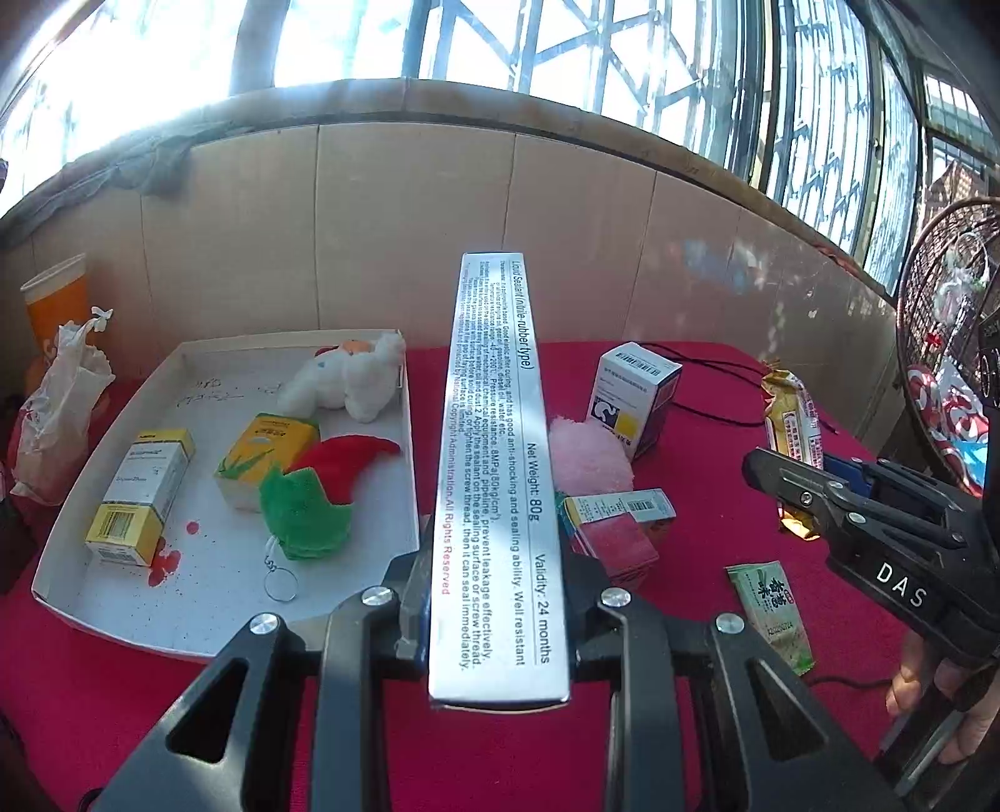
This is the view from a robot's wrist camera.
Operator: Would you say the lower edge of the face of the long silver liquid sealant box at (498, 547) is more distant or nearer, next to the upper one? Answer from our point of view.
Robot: nearer
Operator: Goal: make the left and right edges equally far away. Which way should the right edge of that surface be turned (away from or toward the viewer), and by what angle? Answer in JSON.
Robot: {"turn": "none", "degrees": 0}
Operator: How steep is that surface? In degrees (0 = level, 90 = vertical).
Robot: 16 degrees
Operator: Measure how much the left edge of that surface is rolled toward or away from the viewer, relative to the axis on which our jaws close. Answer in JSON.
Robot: {"direction": "away", "degrees": 2}
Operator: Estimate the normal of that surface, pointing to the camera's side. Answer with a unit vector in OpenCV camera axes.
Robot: (0.00, -0.65, -0.76)
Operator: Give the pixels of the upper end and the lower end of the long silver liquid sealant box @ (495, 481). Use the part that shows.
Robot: (496, 253) and (494, 707)
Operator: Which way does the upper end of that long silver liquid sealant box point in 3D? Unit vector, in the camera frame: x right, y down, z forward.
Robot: (0.00, -0.76, 0.65)
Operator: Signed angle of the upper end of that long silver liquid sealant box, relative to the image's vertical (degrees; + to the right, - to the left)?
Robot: 0
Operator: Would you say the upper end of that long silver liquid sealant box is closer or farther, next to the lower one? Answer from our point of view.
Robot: farther
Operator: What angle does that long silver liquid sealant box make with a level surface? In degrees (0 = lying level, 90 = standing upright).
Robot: 15 degrees
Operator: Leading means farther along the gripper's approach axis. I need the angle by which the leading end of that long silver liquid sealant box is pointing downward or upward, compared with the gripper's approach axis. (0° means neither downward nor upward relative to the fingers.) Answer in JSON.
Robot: {"direction": "up", "degrees": 37}
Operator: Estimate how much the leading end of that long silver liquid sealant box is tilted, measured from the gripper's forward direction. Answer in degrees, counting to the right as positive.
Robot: 1
